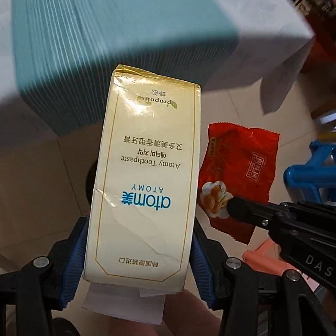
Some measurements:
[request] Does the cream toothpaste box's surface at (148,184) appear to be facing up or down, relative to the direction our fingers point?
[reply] up
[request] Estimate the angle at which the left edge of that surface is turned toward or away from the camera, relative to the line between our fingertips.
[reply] 0 degrees
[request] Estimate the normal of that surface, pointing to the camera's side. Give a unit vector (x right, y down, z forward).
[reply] x=0.17, y=-0.14, z=-0.98
